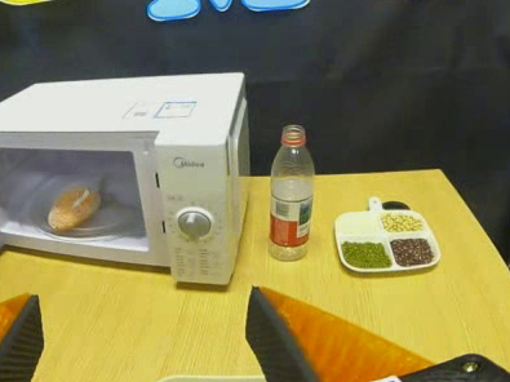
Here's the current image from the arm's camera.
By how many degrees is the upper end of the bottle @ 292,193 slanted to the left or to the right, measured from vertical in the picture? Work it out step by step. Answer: Ends: upper 294,124; lower 286,261
Result: 3 deg right.
